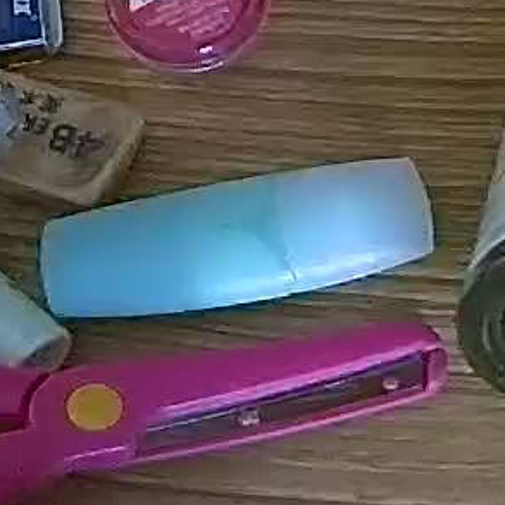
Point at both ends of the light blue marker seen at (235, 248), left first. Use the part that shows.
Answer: (38, 277) and (431, 206)
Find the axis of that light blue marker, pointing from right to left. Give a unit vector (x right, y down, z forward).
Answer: (-0.98, 0.18, 0.04)
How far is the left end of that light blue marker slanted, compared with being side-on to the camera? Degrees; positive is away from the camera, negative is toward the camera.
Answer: 3
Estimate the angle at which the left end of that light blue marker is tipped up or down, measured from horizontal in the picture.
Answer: Down by 10 degrees.
